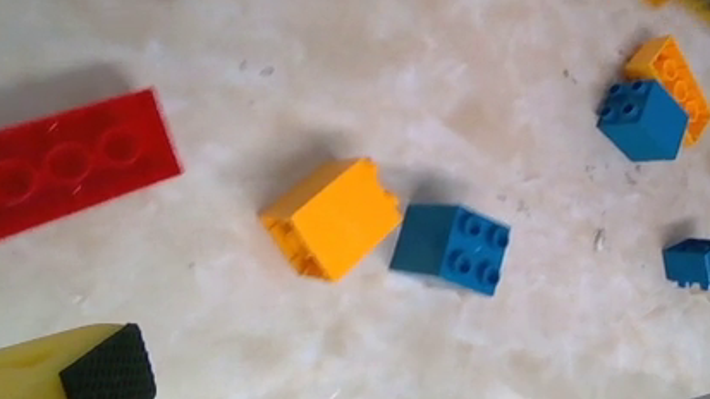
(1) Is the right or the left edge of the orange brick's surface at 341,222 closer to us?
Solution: left
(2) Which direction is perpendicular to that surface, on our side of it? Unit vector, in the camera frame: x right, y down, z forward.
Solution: (0.47, 0.01, -0.88)
